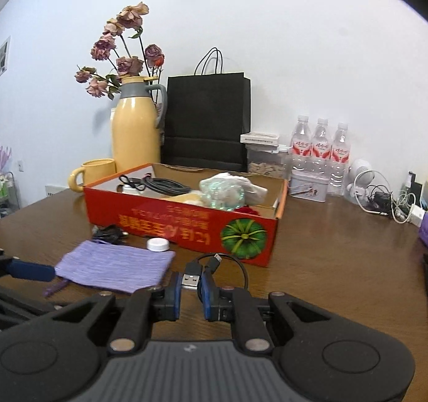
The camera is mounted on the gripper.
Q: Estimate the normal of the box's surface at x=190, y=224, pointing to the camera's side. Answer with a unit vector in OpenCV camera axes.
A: [-0.33, 0.34, -0.88]
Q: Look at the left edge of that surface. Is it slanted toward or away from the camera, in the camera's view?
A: Away
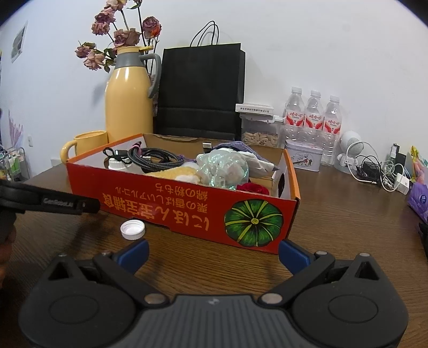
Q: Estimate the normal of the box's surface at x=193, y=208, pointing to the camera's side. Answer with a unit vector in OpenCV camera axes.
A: [-0.28, 0.37, -0.89]
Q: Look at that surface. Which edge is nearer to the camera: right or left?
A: Right
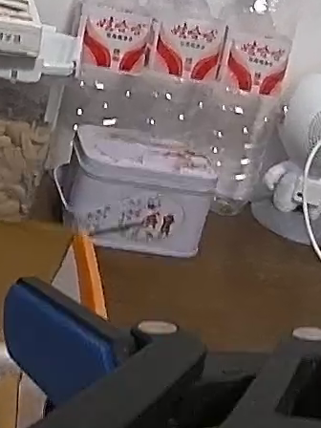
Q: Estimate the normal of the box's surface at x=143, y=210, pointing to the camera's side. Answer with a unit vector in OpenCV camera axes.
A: [0.28, 0.40, -0.87]
